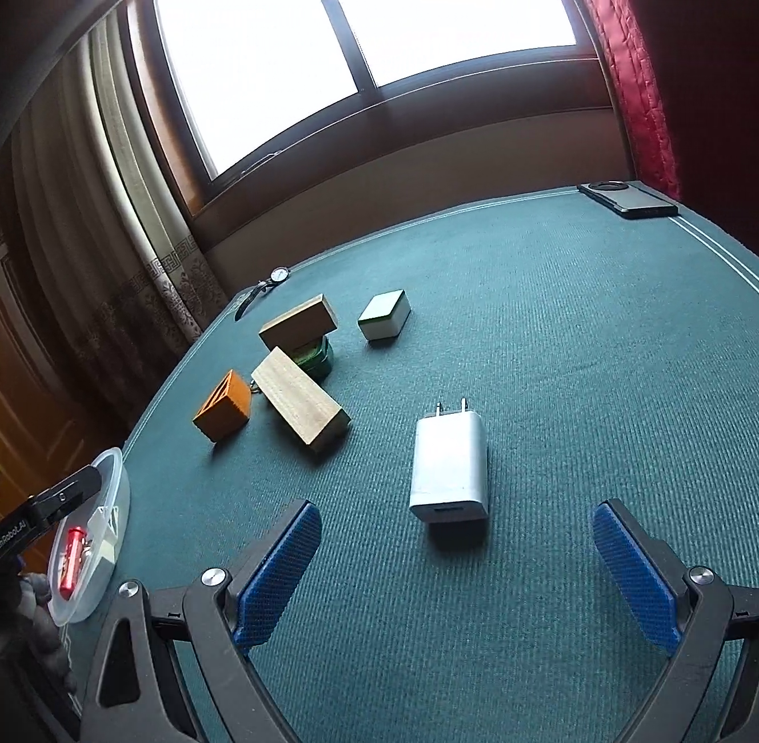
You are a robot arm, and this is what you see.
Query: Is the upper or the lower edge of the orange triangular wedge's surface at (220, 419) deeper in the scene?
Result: The lower edge
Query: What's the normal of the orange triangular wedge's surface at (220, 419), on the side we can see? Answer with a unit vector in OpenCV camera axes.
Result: x=0.26, y=0.46, z=-0.85
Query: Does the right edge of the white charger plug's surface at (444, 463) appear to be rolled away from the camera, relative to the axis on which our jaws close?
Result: No
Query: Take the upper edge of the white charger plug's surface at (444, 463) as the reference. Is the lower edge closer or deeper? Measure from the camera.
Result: Closer
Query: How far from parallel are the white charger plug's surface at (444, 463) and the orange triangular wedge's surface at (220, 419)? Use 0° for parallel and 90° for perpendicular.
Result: 85 deg
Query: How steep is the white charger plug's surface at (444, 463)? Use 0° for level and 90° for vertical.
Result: 4 deg
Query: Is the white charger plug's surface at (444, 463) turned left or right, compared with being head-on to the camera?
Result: Left
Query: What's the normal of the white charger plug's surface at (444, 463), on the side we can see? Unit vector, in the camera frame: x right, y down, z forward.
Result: x=-0.39, y=-0.70, z=-0.60
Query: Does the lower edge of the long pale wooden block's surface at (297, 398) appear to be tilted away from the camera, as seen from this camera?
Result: No
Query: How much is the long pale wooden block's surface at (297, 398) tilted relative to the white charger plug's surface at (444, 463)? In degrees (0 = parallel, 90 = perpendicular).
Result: 13 deg
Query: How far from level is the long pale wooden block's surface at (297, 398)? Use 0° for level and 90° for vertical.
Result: 17 deg
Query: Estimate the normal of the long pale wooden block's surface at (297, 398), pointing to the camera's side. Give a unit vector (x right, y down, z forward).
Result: x=-0.37, y=-0.54, z=-0.76
